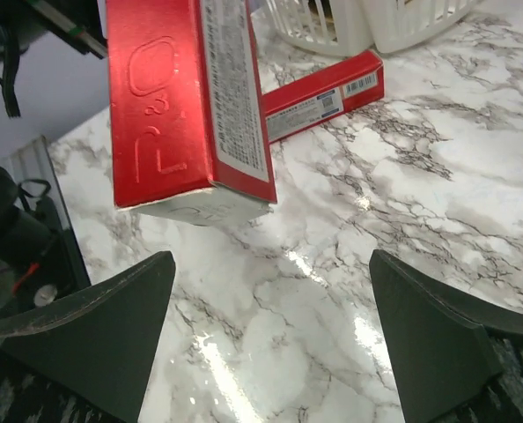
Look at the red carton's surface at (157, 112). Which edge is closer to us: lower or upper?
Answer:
lower
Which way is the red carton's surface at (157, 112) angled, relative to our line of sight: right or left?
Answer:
left
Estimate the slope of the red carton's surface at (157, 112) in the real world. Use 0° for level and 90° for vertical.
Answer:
24 degrees
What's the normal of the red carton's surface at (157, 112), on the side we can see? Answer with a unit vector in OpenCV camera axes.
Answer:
(-0.37, -0.17, -0.91)
